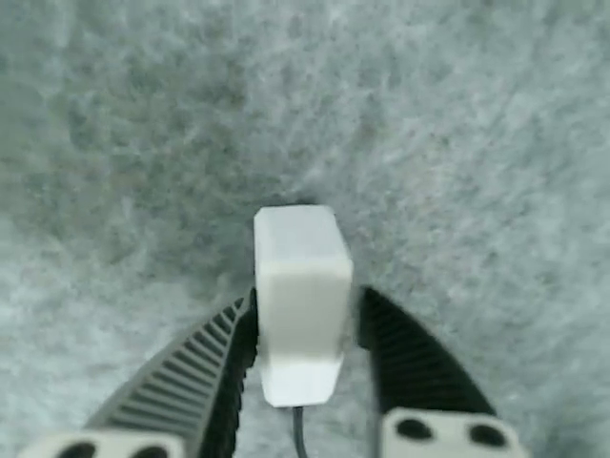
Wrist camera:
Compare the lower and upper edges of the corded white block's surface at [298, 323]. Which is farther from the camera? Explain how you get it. Normal (right, down, forward): [0.03, 0.59, -0.81]
Result: the lower edge
